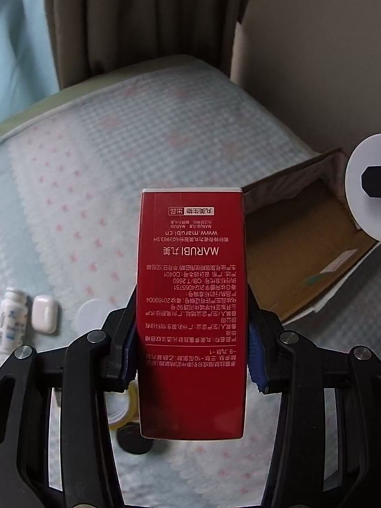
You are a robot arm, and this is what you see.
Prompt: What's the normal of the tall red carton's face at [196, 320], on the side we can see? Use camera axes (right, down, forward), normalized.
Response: (-0.01, -0.17, -0.99)

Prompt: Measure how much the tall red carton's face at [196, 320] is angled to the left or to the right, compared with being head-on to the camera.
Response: 0 degrees

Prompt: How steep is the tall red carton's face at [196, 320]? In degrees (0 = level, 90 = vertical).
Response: 9 degrees

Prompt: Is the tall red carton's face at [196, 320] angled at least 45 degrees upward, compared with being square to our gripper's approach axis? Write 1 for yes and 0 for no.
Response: 0

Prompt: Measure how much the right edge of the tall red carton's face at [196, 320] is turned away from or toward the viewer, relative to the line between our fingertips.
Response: 1 degree toward

